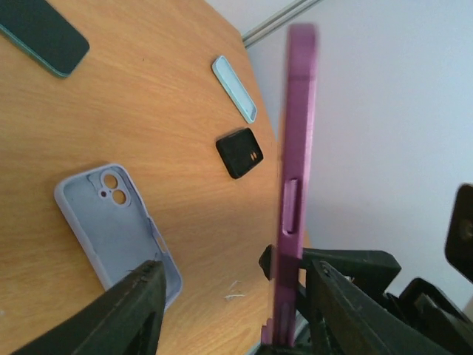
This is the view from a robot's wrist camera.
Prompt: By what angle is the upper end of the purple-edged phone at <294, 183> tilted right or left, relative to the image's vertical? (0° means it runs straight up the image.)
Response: Right by 4 deg.

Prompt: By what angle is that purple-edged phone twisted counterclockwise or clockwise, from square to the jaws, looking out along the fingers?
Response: Clockwise by 1 deg.

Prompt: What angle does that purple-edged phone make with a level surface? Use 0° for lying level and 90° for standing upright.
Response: 28 deg.

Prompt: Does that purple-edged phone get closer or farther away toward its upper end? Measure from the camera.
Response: Closer.

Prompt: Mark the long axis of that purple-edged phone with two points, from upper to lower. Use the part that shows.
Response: <305, 23> and <281, 345>

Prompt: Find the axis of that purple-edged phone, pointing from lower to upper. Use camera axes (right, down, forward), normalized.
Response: x=0.02, y=-0.97, z=-0.25

